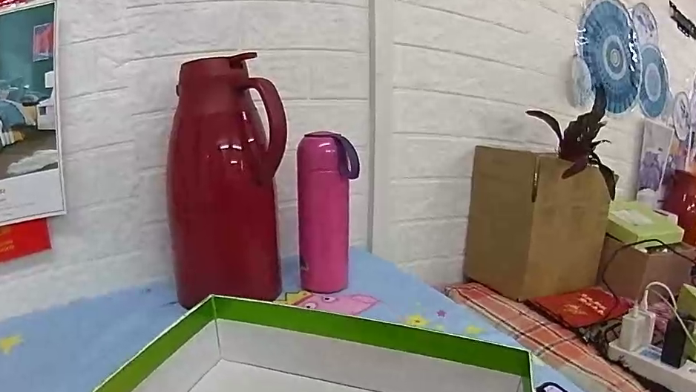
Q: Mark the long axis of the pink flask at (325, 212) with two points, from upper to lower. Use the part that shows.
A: (329, 132) and (321, 293)
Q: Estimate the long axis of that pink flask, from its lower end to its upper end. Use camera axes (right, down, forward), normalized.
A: x=0.07, y=-0.97, z=-0.23
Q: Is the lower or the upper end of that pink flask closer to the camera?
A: The upper end.
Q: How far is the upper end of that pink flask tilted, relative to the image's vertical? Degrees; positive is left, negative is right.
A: -3
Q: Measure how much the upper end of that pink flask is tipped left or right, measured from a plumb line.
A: Right by 3°.
